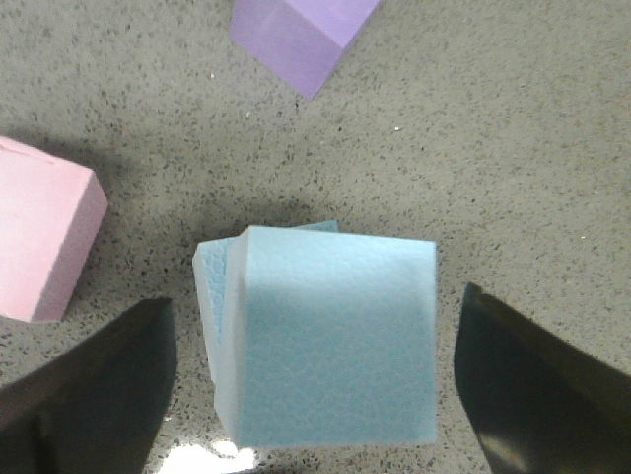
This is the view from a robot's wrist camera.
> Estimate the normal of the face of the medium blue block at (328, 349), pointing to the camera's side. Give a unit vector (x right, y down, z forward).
x=0.29, y=-0.14, z=-0.95
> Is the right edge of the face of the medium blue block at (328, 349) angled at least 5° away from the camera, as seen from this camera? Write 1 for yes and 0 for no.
1
